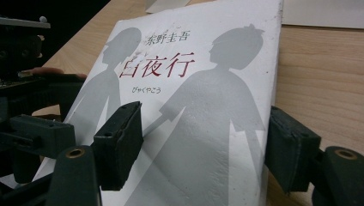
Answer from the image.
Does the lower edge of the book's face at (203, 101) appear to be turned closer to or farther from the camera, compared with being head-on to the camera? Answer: closer
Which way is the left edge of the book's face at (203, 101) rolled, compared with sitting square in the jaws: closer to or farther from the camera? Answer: farther
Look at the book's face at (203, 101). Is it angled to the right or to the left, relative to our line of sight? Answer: left
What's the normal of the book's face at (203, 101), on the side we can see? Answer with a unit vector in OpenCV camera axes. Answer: x=-0.42, y=-0.46, z=-0.78
